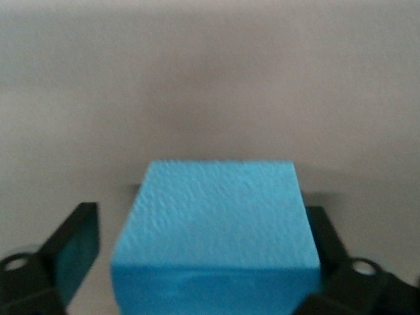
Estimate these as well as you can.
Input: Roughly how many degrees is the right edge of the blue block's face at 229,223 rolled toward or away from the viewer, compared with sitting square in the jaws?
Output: 2 degrees away.
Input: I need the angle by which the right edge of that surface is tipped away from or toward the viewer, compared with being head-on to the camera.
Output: 2 degrees away.
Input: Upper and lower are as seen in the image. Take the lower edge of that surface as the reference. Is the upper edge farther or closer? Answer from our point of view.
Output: Farther.
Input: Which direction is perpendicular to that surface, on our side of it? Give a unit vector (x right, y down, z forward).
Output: x=-0.01, y=-0.79, z=-0.61
